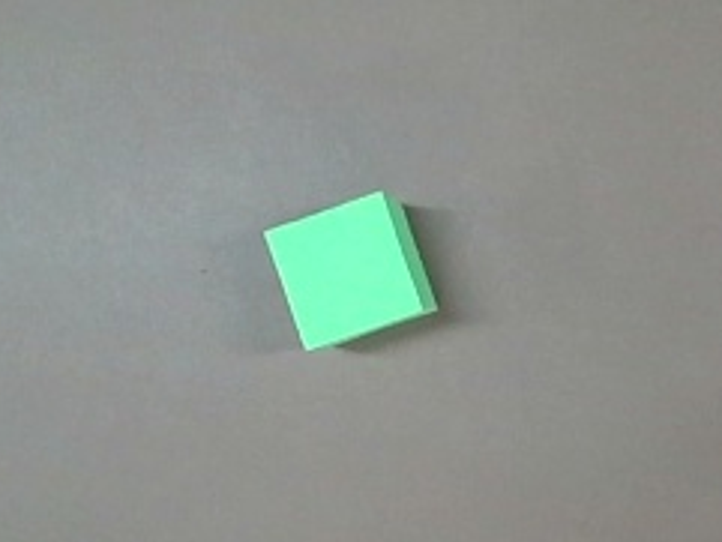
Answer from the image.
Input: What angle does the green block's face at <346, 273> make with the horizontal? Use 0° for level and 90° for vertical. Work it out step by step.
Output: Normal (right, down, forward): [-0.17, -0.03, -0.99]
Up: [-0.17, -0.04, -0.98]
Result: 0 degrees
